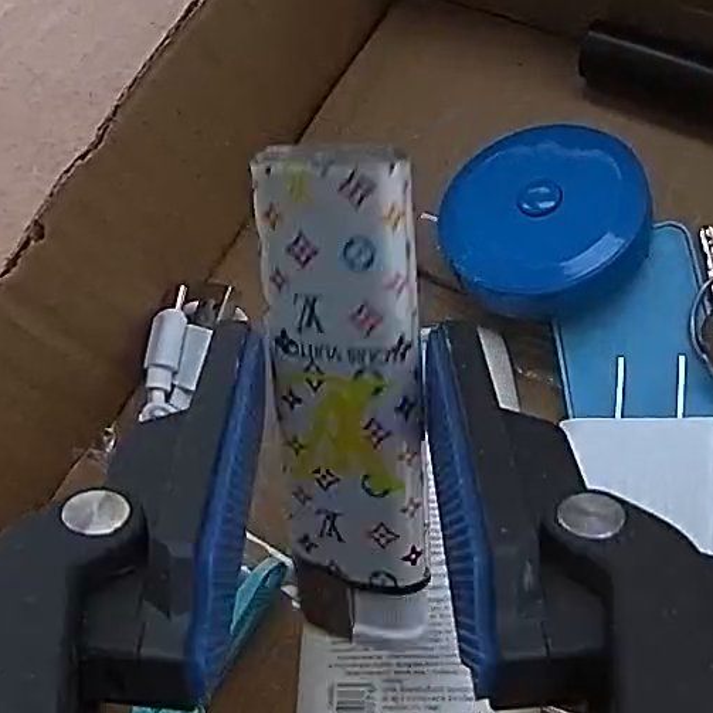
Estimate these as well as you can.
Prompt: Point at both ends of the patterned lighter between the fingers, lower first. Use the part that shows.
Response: <366, 638> and <334, 144>

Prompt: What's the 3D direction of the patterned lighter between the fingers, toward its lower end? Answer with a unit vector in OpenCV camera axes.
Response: (0.06, 0.98, 0.16)

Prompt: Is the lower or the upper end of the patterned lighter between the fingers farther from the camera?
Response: lower

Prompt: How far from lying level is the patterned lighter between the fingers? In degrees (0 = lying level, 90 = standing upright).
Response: 27°

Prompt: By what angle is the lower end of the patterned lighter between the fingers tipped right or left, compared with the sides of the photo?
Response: right by 4°

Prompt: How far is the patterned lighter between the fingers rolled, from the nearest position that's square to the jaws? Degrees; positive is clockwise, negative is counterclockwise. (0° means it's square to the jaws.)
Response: -4

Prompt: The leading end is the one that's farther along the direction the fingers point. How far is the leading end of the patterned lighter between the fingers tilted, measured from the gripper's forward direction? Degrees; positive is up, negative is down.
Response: 69

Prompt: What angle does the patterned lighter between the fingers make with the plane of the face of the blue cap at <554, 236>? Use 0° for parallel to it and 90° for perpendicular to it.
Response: 35°

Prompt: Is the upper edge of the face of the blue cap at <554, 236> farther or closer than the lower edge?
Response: farther

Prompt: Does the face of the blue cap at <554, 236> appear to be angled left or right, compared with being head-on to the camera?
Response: left

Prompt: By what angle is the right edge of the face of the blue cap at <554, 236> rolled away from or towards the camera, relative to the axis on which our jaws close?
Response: towards by 22°

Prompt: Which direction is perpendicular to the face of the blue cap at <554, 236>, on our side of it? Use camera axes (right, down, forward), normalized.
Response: (-0.36, -0.41, -0.84)

